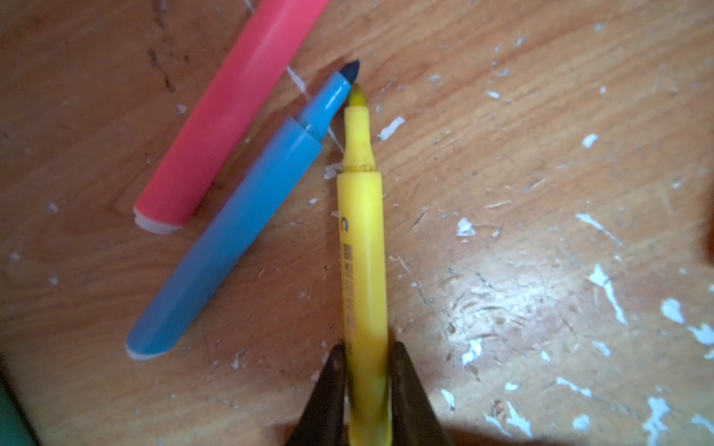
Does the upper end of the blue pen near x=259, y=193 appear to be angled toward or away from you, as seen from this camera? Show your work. Ends: upper x=359, y=61; lower x=134, y=359
Axis, lower to upper (right, down, forward): x=0.65, y=-0.75, z=-0.13
Result: Toward.
